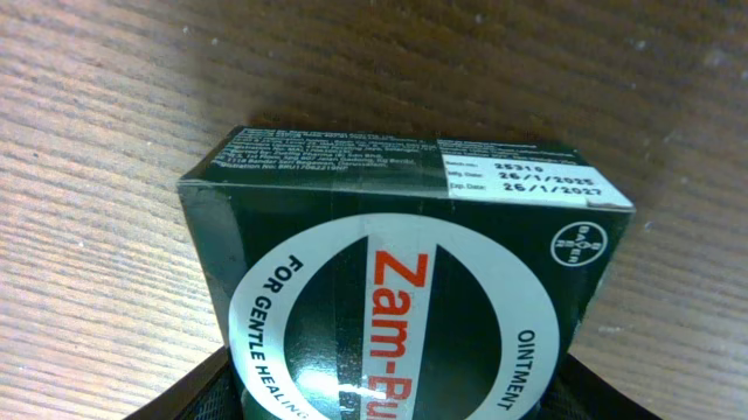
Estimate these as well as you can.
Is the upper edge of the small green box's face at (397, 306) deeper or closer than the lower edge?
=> closer
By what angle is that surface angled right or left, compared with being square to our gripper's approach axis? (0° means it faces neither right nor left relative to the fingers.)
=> 2° left
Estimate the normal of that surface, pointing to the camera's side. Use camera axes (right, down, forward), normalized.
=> x=-0.05, y=0.44, z=-0.90
